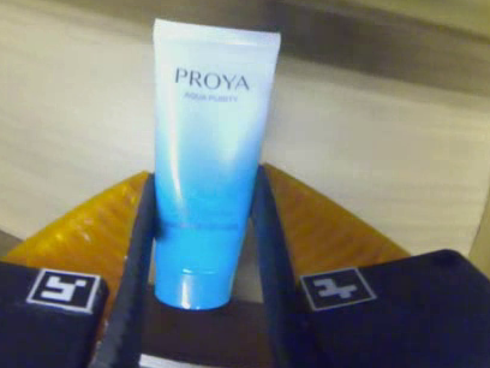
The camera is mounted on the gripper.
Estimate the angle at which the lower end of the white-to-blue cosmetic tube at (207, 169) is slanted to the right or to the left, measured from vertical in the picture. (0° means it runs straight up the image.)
6 degrees to the left
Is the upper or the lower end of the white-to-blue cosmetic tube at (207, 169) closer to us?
the upper end
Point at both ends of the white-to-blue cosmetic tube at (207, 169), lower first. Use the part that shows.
(193, 309) and (220, 24)
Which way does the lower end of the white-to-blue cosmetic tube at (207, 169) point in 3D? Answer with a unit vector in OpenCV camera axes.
x=-0.09, y=0.93, z=0.34
